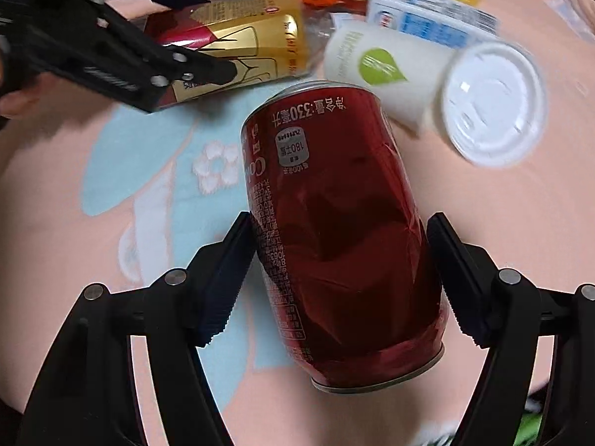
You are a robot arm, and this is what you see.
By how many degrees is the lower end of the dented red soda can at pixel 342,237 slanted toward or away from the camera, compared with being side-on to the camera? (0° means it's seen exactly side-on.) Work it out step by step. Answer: Ends: lower 378,388; upper 309,82
Axis, upper to lower (right, down, forward): (0.17, 0.97, -0.17)
Result: toward by 7 degrees
